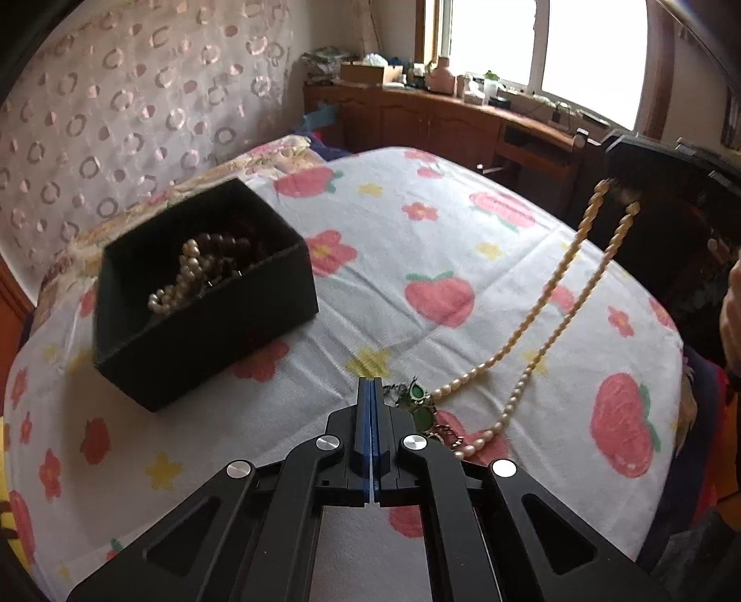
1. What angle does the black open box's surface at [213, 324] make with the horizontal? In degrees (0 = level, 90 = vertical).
90°
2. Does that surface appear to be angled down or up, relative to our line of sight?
down
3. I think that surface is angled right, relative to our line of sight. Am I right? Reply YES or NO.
YES
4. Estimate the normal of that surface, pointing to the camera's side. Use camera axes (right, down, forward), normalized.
x=0.63, y=0.59, z=-0.50
